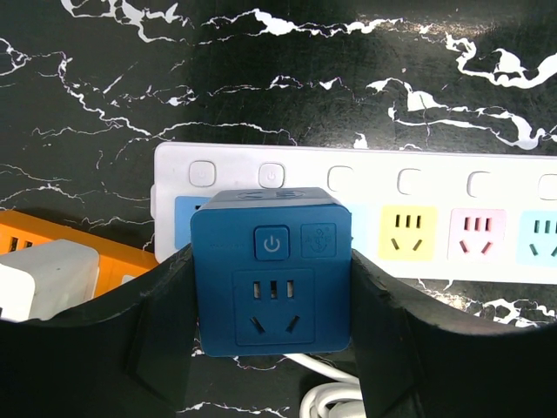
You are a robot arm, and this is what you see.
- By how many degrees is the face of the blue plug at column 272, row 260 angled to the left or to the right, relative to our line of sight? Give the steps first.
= Normal (right, down, forward): x=0.03, y=0.13, z=-0.99
Result: 1 degree to the right
